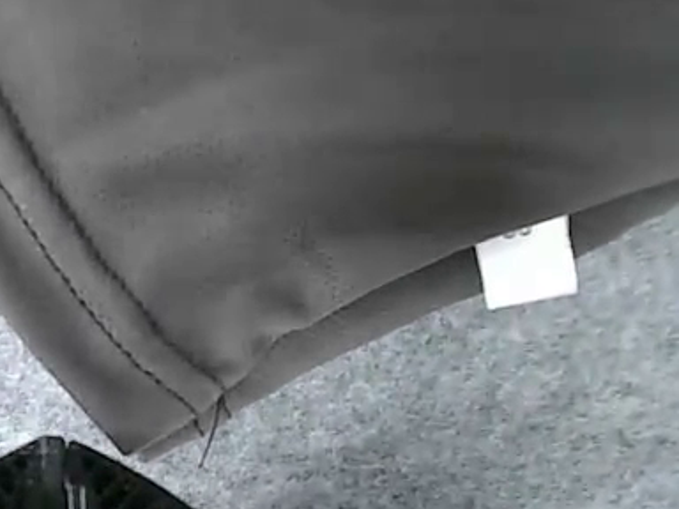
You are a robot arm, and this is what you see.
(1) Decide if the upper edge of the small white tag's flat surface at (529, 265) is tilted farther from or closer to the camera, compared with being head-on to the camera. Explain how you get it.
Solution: Normal (right, down, forward): [0.25, 0.45, -0.85]
Result: Closer to the camera
